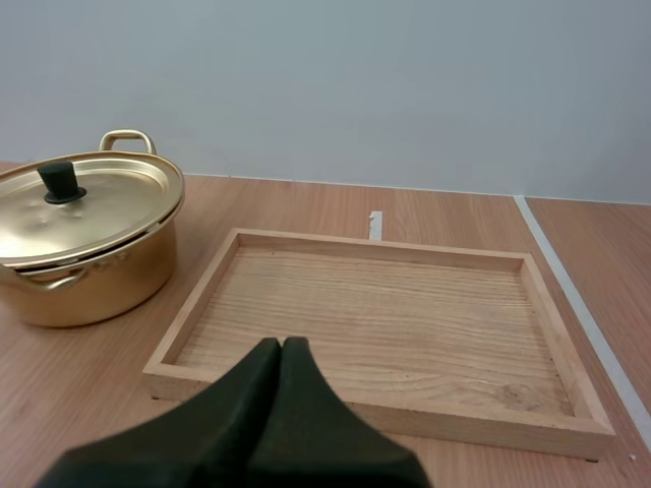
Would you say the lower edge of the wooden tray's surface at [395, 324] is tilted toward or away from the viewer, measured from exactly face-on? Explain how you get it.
Normal (right, down, forward): (0.00, -0.82, -0.58)
Result: toward
